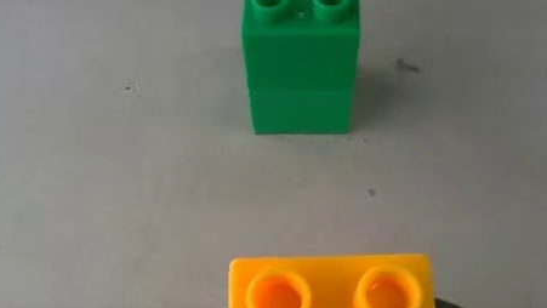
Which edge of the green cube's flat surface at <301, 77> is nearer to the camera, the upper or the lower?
upper
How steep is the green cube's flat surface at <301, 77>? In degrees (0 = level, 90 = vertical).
86°
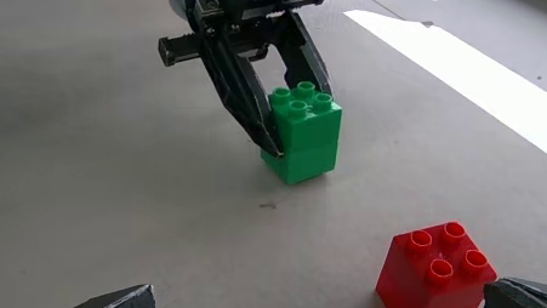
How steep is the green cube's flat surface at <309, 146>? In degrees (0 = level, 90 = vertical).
84°
